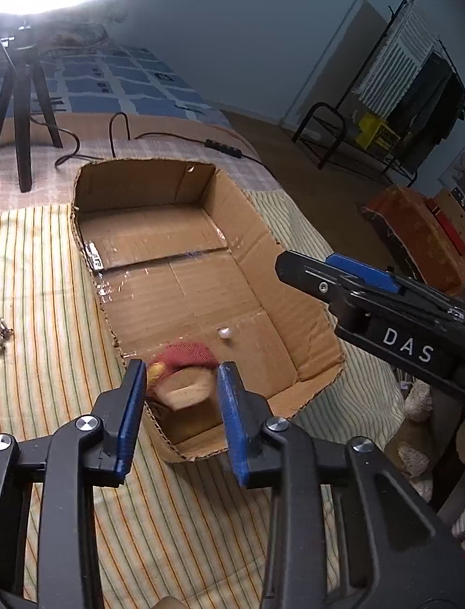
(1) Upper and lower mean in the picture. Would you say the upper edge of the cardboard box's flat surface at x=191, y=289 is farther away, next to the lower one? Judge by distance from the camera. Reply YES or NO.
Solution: YES
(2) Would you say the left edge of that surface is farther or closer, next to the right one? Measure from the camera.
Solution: closer
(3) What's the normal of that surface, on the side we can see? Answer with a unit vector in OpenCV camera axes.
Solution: [0.43, -0.49, -0.76]
